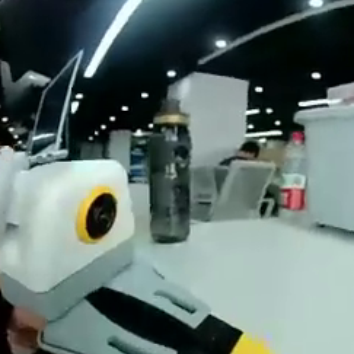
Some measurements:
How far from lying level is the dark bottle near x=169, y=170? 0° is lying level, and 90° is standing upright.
88°
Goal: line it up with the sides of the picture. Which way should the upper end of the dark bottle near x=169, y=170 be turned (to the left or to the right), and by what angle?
turn it to the left by 1°
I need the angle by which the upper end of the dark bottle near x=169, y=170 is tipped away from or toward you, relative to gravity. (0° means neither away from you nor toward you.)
away from me by 2°
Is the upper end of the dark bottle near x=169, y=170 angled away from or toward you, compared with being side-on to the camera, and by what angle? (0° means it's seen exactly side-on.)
away from me by 3°
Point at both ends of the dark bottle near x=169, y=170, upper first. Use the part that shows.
x=172, y=99 and x=169, y=242
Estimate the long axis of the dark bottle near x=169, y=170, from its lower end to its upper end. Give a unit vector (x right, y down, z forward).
x=-0.01, y=-1.00, z=0.03
